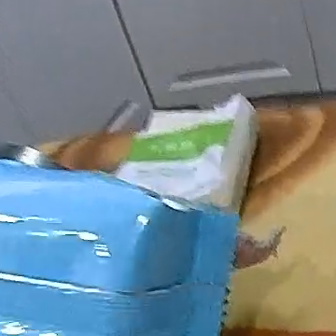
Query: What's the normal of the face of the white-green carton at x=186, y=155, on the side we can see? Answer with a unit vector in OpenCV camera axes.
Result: [-0.32, -0.78, -0.54]
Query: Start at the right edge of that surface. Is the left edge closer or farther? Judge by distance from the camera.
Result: farther
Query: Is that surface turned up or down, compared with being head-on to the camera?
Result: up
